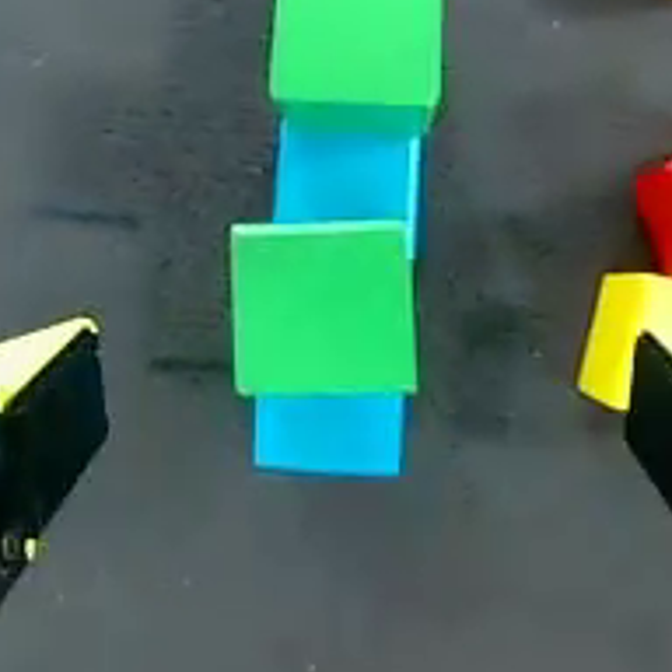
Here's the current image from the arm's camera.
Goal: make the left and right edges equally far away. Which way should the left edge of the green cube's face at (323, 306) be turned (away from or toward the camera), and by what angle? turn it toward the camera by 4 degrees
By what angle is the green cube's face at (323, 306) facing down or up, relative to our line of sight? down by 2 degrees
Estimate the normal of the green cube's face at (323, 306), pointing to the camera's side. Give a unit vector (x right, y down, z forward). x=-0.05, y=0.08, z=-1.00
